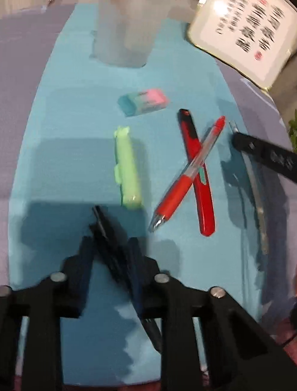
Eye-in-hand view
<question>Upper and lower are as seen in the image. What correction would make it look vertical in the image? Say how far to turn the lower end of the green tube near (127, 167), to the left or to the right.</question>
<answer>Turn it left by 9 degrees</answer>
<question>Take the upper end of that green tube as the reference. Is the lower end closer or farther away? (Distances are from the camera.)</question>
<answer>Closer</answer>
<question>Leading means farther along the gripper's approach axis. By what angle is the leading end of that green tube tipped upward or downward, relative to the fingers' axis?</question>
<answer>Up by 61 degrees</answer>
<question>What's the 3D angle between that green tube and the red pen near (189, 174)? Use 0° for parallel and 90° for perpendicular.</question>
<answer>47 degrees</answer>
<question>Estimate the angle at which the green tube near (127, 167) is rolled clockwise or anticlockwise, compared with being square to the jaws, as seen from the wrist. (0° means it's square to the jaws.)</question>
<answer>Anticlockwise by 8 degrees</answer>
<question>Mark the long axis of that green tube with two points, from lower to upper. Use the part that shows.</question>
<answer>(133, 209) and (120, 126)</answer>
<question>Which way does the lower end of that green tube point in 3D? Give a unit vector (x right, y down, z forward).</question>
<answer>[0.16, 0.97, -0.21]</answer>
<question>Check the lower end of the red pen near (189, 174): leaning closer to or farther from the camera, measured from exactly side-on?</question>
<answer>Closer</answer>
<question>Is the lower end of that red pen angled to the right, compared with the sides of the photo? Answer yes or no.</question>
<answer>No</answer>
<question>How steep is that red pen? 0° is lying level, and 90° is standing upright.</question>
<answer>2 degrees</answer>
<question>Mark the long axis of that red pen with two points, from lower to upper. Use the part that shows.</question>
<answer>(150, 231) and (224, 116)</answer>
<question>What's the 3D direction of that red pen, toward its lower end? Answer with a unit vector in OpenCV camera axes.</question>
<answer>[-0.57, 0.71, -0.42]</answer>
